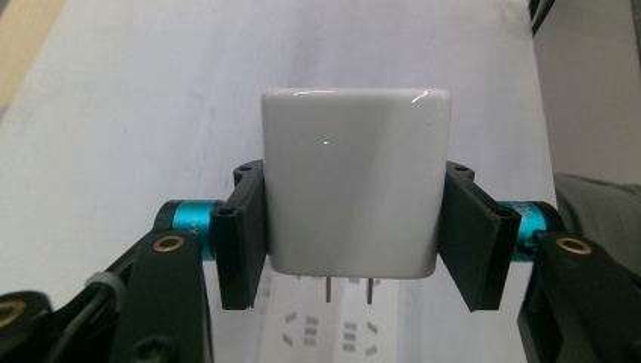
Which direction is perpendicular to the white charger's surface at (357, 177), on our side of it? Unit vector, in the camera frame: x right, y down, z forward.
(-0.06, 0.22, -0.97)

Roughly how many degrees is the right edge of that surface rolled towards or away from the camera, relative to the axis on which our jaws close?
3 deg towards.

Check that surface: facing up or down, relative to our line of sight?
Down.

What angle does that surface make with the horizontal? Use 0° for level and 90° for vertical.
33 deg.

